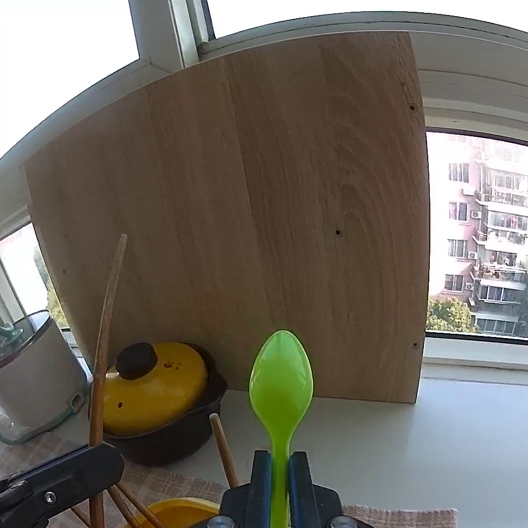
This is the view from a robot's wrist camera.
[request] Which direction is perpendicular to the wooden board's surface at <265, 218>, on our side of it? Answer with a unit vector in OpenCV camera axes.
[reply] [-0.32, 0.32, -0.89]
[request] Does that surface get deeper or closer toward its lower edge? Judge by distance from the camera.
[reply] Deeper
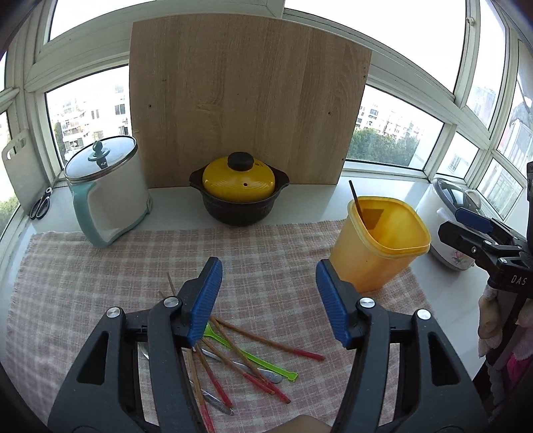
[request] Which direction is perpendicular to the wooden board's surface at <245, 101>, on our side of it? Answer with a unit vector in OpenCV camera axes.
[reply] [0.22, 0.64, -0.74]
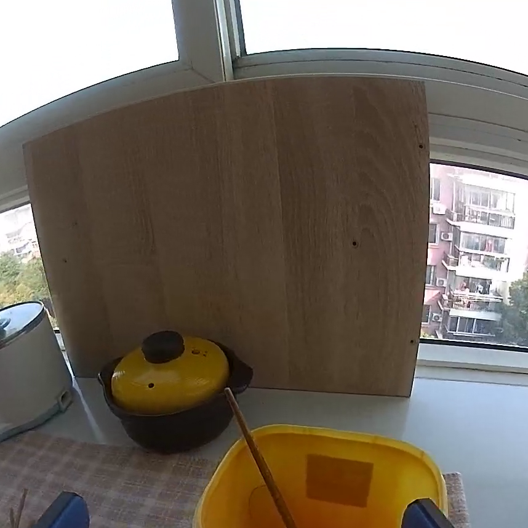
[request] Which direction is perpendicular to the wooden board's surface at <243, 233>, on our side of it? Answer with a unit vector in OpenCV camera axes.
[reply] [-0.19, 0.24, -0.95]
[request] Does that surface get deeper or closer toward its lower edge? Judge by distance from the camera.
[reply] Deeper
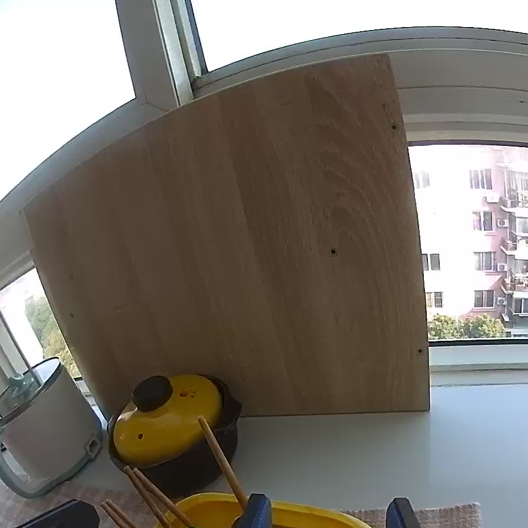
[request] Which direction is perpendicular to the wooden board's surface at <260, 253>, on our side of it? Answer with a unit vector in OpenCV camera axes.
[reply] [-0.32, 0.26, -0.91]
